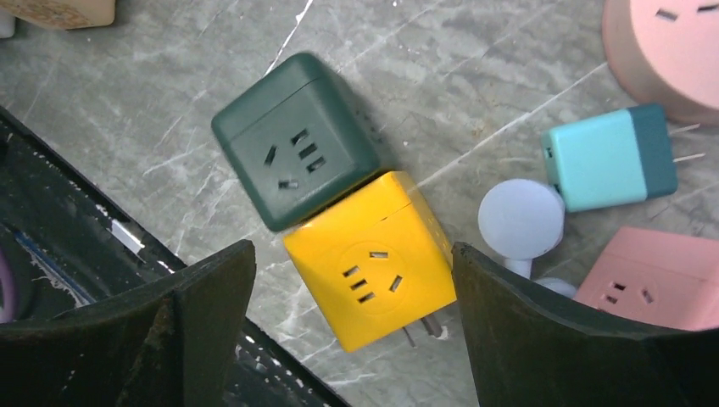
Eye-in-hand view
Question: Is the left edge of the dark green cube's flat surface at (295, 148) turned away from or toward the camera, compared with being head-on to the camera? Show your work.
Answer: Normal (right, down, forward): (-0.23, 0.04, -0.97)
Result: Away.

